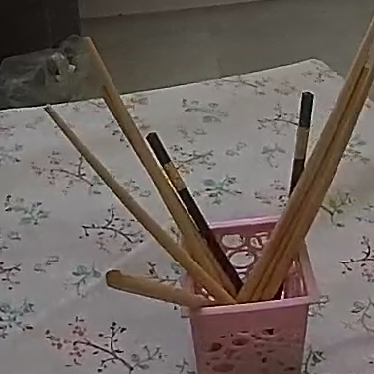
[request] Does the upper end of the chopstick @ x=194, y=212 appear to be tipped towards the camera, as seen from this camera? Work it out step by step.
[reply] Ends: upper x=150, y=132; lower x=240, y=290
Axis, lower to upper (right, down, forward): x=-0.47, y=-0.87, z=-0.14
Result: yes
